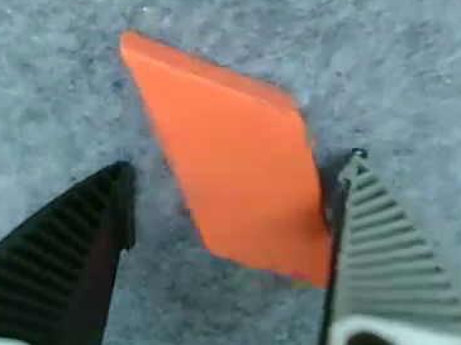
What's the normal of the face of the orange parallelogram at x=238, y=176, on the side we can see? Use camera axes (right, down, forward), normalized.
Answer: x=0.07, y=0.62, z=-0.78
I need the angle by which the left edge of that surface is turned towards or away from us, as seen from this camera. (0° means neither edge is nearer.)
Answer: towards by 6 degrees
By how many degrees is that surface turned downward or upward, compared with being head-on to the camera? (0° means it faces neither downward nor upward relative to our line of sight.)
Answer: down by 39 degrees
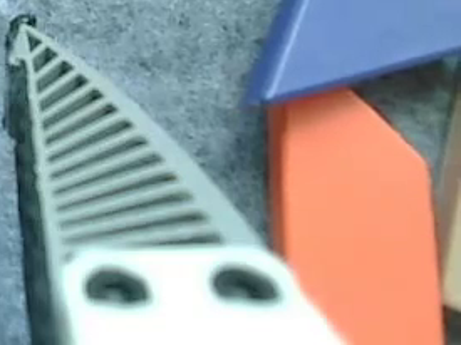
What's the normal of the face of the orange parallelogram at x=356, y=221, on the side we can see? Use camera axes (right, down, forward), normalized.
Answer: x=0.25, y=-0.14, z=-0.96
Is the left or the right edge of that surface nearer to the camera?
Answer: left
